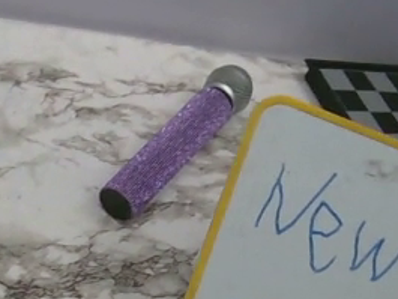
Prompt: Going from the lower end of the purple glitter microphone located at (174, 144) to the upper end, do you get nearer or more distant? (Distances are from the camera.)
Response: more distant

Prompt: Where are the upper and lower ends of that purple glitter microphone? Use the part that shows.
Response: (246, 71) and (107, 212)

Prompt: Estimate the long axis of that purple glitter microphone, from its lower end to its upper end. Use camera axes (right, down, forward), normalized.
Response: x=0.47, y=-0.50, z=0.73

